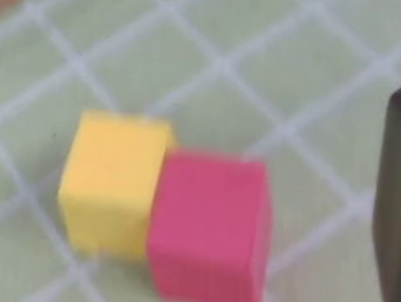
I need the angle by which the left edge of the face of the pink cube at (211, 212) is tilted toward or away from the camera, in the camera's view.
7 degrees away
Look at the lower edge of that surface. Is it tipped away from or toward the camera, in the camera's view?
toward
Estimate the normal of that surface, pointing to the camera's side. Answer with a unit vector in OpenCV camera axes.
(-0.12, -0.52, -0.84)
